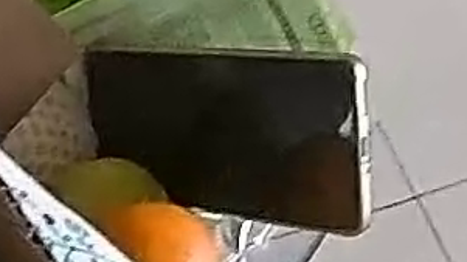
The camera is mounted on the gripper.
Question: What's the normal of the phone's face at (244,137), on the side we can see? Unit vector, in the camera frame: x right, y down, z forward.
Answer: x=-0.60, y=0.15, z=-0.79

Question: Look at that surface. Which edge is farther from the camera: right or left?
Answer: Left.

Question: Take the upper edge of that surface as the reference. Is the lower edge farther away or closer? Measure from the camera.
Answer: Farther away.

